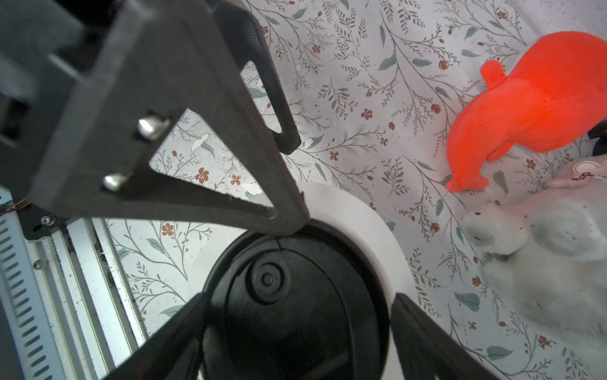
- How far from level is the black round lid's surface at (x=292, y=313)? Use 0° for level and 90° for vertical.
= 2°
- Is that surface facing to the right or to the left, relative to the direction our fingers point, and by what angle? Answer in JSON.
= {"direction": "none", "degrees": 0}
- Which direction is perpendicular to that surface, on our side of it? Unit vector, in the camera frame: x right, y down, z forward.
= [0.01, -0.18, -0.98]
